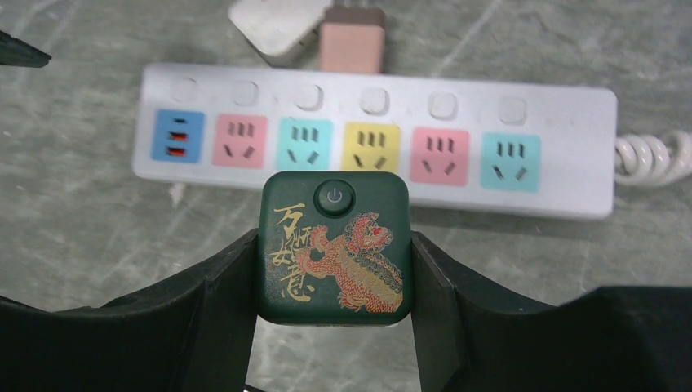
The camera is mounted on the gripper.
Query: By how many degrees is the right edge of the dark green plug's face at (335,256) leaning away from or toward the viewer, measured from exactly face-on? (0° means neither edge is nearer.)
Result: toward the viewer by 3°
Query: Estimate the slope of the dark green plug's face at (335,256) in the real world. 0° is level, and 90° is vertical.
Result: 11°
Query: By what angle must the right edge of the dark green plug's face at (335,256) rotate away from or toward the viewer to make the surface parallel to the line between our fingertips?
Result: 0°
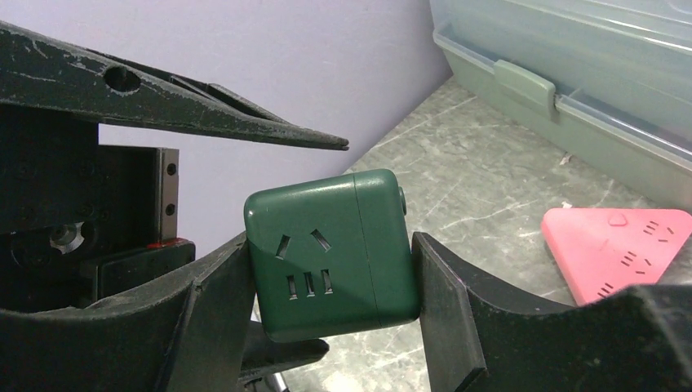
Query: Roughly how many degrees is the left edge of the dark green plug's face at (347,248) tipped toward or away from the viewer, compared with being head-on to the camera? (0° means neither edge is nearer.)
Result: away from the viewer by 7°
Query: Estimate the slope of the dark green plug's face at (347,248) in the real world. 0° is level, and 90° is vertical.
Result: 37°
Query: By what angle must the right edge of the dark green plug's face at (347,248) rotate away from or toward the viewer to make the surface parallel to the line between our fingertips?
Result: turn it away from the viewer by 5°
